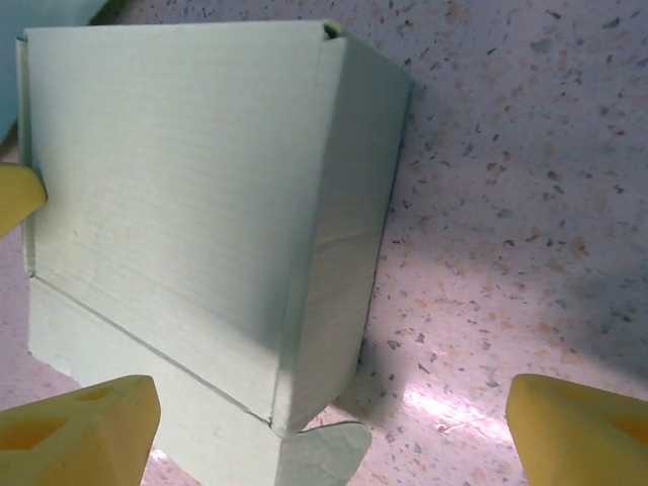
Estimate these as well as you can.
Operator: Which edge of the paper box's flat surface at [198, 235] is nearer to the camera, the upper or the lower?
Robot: the upper edge
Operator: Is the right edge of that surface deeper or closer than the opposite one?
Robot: closer
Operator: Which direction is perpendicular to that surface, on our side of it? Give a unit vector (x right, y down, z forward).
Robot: (-0.53, 0.12, -0.84)
